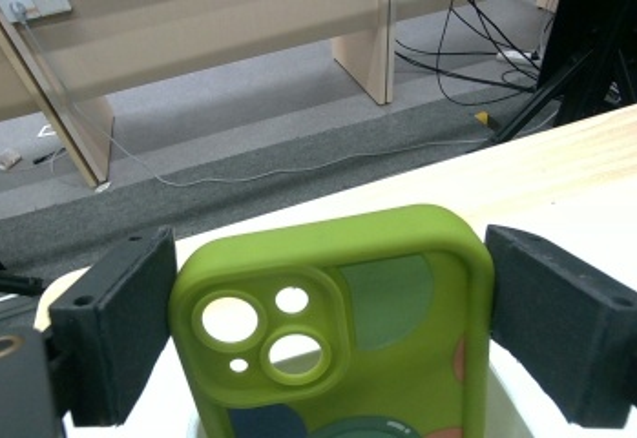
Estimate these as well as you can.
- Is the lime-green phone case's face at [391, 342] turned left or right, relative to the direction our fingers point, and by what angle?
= right by 1 degree
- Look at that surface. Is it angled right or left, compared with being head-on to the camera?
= right
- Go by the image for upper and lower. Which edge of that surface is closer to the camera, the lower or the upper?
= the upper edge
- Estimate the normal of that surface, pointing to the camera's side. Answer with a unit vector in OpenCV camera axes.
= (0.07, 0.28, -0.96)
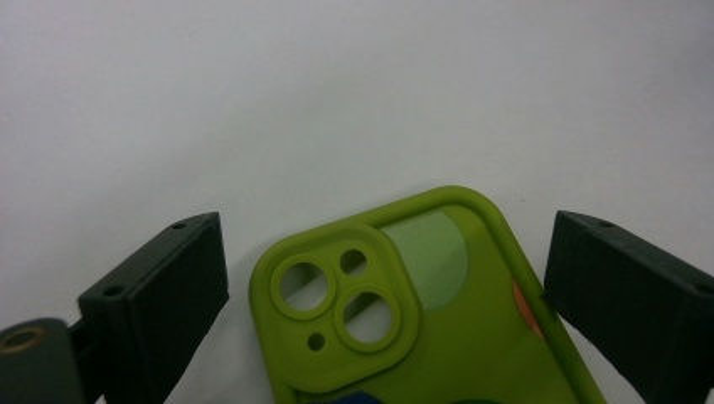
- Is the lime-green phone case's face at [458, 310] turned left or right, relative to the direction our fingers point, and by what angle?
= right by 6 degrees
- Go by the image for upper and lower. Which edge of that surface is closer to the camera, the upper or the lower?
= the lower edge
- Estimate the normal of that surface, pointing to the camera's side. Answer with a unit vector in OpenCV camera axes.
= (0.07, -0.40, -0.91)
